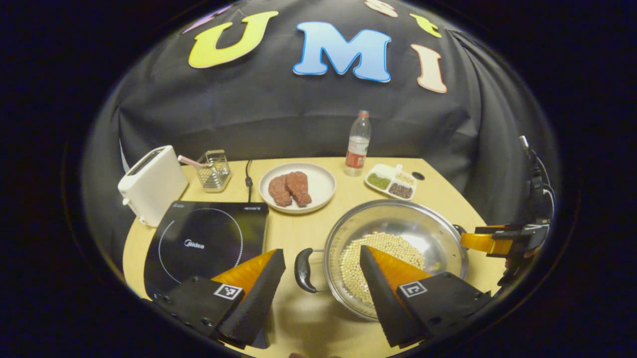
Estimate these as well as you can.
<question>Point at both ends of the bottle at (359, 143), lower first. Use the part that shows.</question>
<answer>(351, 176) and (365, 110)</answer>
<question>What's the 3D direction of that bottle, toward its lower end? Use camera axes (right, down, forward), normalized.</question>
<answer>[-0.11, 0.88, 0.46]</answer>
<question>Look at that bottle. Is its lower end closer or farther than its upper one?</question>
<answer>Farther</answer>
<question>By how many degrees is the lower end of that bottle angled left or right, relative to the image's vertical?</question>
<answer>Left by 12°</answer>
